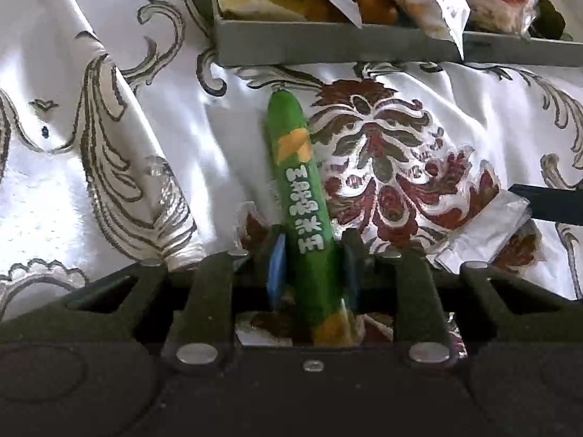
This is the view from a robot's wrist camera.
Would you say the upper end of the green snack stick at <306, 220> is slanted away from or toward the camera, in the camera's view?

Away

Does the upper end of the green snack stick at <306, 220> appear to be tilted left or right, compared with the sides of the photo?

Left

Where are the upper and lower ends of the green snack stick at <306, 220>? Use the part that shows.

<281, 90> and <332, 349>

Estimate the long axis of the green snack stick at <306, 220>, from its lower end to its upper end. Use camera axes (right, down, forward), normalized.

(-0.15, -0.87, 0.46)

